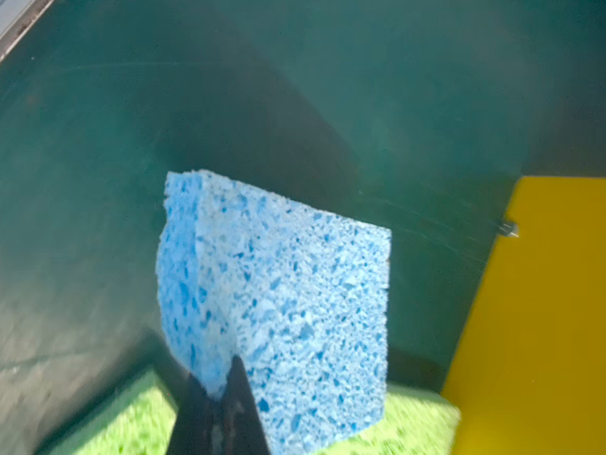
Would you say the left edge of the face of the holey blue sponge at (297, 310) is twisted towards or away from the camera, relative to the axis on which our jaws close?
Towards the camera.
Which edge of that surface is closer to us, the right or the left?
The left edge.
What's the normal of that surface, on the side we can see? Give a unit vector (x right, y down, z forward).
[0.75, -0.04, -0.66]
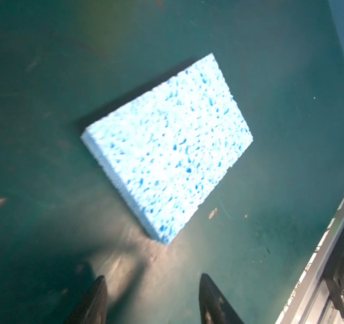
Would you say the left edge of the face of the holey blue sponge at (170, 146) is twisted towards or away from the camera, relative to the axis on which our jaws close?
Towards the camera.
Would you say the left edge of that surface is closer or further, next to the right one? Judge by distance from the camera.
Closer.
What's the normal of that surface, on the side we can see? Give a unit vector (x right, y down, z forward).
[0.58, -0.16, -0.80]
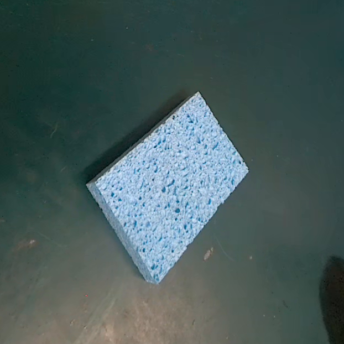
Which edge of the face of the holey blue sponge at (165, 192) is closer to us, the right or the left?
The left edge.
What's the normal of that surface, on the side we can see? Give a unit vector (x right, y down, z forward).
[0.55, -0.11, -0.83]
